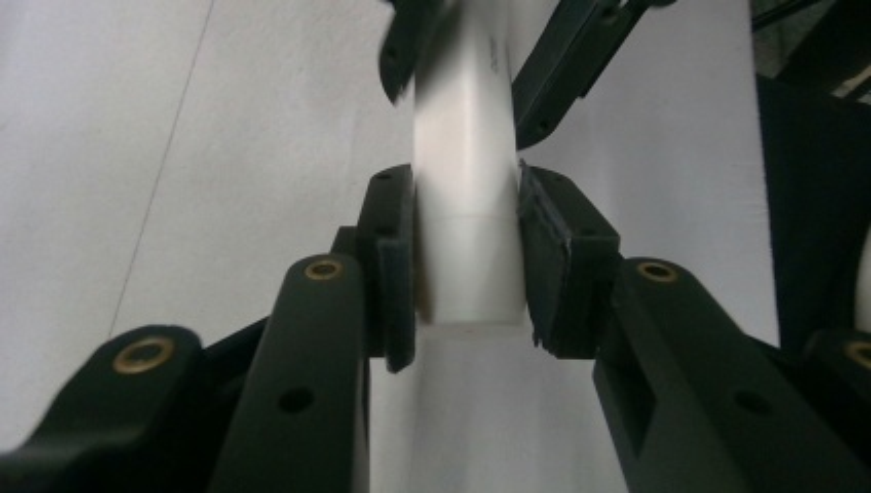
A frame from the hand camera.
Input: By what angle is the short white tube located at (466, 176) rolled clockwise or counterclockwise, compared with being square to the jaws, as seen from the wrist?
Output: 3° counterclockwise.
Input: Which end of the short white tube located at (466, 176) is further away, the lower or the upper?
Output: Upper.
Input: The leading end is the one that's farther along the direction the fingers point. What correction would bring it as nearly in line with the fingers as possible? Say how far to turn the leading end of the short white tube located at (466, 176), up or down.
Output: Turn it 51° down.
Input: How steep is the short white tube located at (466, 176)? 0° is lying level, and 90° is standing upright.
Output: 6°.
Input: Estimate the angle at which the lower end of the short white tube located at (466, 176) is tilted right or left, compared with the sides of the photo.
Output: 4° right.
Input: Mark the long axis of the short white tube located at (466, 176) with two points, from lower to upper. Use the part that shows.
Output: (476, 334) and (454, 1)
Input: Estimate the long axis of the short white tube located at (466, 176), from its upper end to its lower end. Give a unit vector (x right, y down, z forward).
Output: x=0.03, y=0.93, z=-0.36
